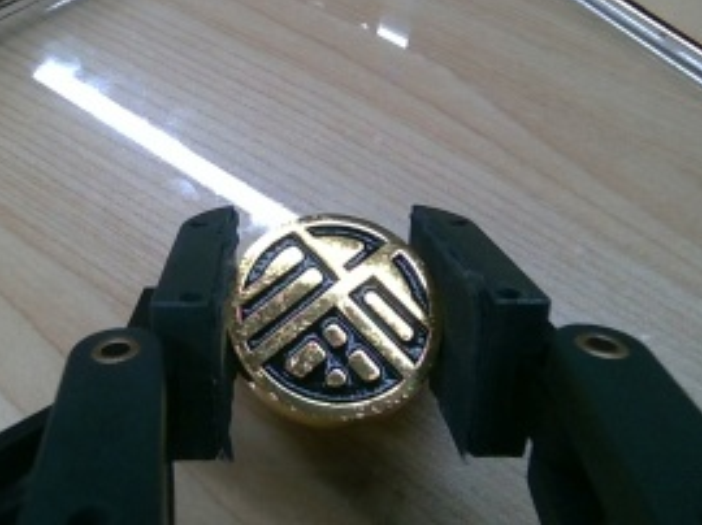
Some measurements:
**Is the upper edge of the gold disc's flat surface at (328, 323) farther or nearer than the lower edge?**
Farther

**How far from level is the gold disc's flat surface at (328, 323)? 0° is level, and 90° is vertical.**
3 degrees

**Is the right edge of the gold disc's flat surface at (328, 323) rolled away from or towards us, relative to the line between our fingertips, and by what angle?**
4 degrees towards us

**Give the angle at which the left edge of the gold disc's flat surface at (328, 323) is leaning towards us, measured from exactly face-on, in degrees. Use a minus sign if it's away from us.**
1

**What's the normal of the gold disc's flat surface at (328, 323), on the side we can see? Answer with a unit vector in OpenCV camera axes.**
x=0.05, y=-0.39, z=-0.92

